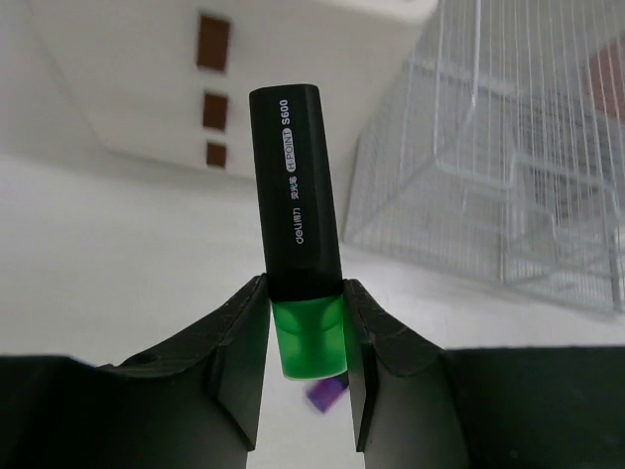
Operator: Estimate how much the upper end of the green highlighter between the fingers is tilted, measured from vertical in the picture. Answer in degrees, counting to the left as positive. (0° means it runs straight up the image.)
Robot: 7
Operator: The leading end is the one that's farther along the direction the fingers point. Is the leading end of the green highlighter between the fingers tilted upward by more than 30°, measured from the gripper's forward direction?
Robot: yes
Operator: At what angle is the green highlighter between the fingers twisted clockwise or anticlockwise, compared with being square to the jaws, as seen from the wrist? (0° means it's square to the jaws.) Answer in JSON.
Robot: {"direction": "anticlockwise", "degrees": 9}
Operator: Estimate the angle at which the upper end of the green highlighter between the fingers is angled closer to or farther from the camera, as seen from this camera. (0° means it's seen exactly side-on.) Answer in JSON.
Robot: {"direction": "closer", "degrees": 6}
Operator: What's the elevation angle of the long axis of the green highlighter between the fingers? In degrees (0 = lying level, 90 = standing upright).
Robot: 22°
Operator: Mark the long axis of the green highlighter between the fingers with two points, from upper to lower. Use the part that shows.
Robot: (x=280, y=85) and (x=318, y=379)
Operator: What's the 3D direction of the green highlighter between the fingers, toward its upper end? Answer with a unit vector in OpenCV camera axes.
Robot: (-0.13, -0.99, -0.10)
